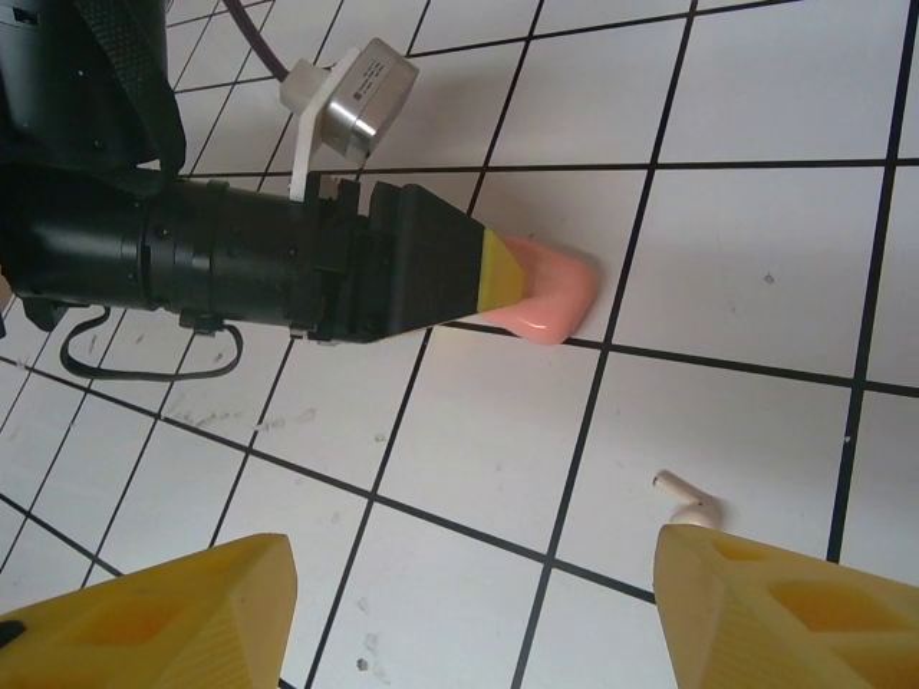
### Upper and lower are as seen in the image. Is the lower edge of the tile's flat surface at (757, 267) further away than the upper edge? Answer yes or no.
No

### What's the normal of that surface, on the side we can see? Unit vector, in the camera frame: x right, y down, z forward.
x=-0.45, y=-0.36, z=-0.82

